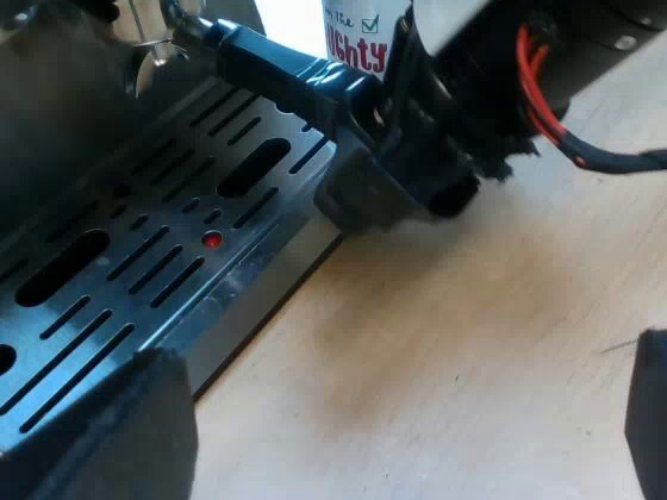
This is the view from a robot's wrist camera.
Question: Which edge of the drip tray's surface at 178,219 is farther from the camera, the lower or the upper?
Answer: upper

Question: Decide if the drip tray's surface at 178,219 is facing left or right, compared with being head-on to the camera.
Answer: left

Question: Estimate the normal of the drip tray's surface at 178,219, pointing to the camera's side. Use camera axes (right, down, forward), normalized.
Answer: (-0.08, -0.62, -0.78)

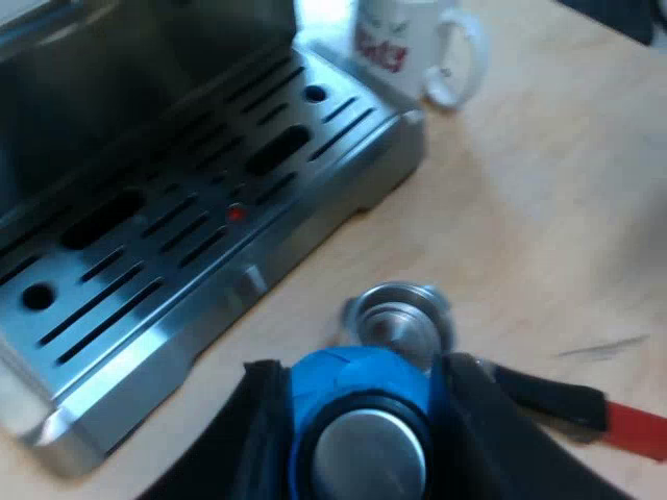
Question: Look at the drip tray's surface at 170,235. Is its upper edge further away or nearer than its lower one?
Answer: further away

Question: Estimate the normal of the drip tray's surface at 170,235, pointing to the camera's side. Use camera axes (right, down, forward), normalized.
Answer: (0.05, -0.57, -0.82)

